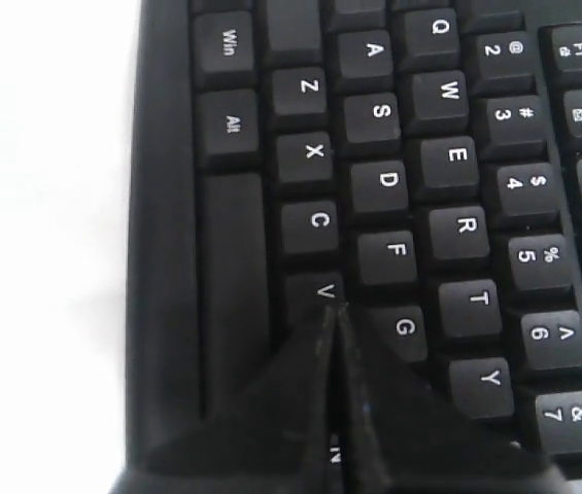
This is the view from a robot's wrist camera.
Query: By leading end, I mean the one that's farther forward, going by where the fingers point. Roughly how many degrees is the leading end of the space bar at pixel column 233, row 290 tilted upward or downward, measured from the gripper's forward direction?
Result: Upward by 58 deg
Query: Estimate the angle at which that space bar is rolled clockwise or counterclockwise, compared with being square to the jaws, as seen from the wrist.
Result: Counterclockwise by 5 deg
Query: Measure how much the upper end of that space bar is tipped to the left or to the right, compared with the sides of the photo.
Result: To the left by 1 deg
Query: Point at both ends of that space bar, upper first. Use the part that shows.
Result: column 231, row 174 and column 235, row 415
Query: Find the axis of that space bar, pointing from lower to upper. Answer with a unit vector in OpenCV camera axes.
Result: (-0.04, -0.99, 0.16)
